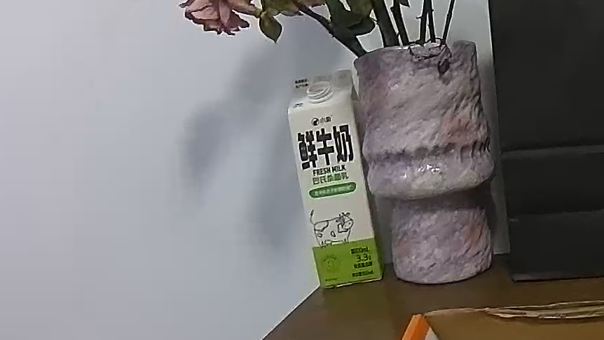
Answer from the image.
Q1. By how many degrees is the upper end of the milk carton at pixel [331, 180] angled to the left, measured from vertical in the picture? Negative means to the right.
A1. 10

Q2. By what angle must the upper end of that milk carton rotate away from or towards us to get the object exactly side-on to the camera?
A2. turn it away from us by 5 deg

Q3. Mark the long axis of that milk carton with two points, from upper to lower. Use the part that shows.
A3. [315, 75] and [351, 284]

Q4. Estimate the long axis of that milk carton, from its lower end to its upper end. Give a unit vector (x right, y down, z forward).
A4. [-0.18, -0.98, -0.06]

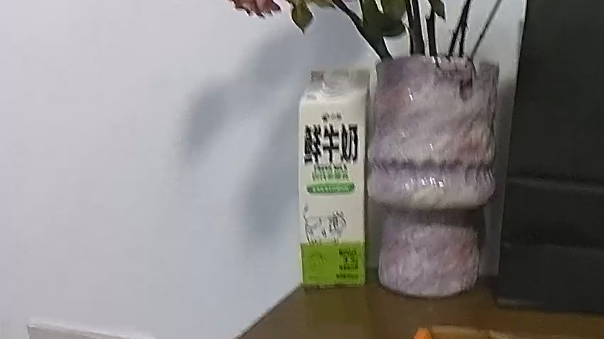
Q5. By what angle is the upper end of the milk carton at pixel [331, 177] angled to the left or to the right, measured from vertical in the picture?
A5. 0 deg

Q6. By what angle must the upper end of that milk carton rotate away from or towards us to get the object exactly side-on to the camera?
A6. turn it away from us by 6 deg

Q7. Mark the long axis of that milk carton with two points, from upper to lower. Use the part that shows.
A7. [334, 69] and [334, 285]

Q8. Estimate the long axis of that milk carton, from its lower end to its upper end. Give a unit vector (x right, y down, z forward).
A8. [-0.03, -1.00, -0.09]

